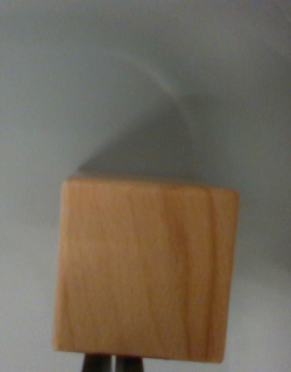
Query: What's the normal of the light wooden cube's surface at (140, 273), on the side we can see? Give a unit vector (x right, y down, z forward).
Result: (0.03, 0.07, -1.00)
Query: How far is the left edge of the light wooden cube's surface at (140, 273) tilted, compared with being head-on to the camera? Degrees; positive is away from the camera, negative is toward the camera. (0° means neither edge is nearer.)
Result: -1
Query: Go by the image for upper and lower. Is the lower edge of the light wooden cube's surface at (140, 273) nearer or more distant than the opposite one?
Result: More distant
